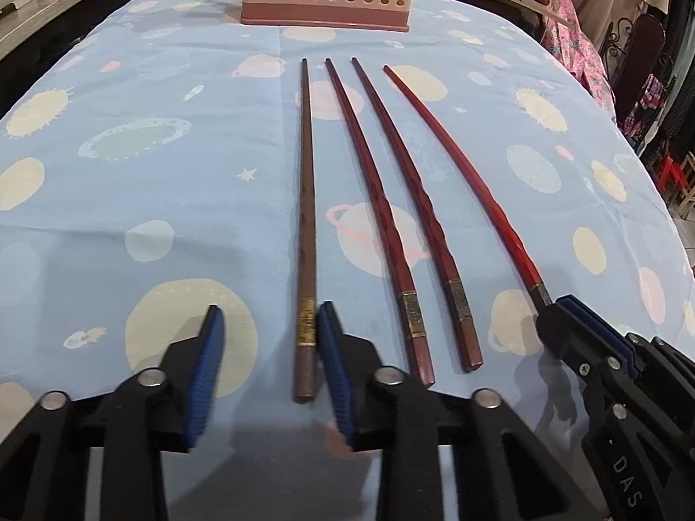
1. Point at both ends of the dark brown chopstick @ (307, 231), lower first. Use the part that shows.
(303, 402) and (303, 59)
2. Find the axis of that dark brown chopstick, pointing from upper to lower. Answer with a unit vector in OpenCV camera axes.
[0.06, 0.86, -0.50]
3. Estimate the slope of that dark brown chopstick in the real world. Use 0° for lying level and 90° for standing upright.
1 degree.
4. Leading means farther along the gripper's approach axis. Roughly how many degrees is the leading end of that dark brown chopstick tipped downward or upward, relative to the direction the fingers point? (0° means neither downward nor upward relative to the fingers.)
38 degrees up.
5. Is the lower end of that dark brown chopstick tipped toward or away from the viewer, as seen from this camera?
Toward.
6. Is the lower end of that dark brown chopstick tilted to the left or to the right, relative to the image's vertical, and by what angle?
0 degrees.
